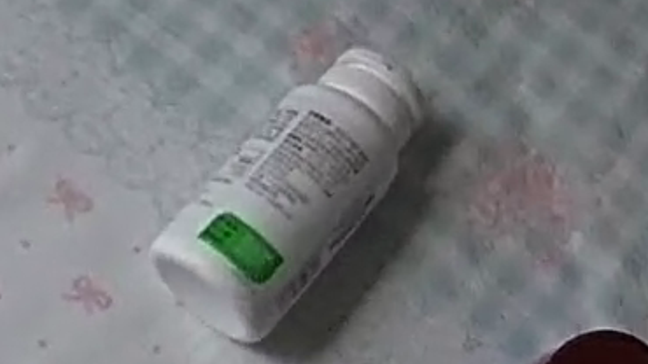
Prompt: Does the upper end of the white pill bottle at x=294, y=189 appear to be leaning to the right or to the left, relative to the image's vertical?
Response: Right.

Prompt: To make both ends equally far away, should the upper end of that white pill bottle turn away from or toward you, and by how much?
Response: Turn it 24 deg toward me.

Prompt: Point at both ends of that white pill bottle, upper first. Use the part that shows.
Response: x=394, y=63 and x=193, y=313

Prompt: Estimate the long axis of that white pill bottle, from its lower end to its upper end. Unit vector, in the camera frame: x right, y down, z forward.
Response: [0.56, -0.71, 0.42]

